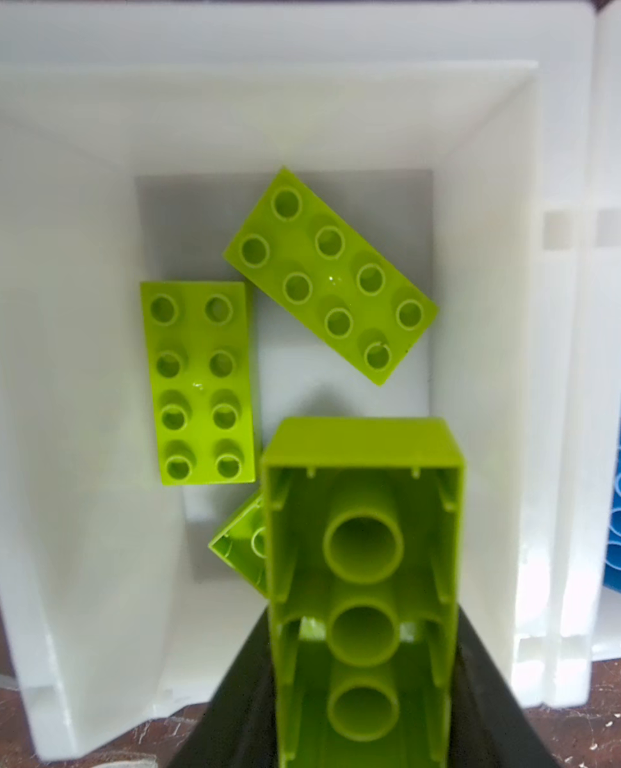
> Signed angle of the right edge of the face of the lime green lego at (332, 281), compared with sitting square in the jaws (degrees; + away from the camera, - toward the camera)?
2
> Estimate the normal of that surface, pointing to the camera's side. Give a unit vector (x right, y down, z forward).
[-0.08, 0.24, -0.97]
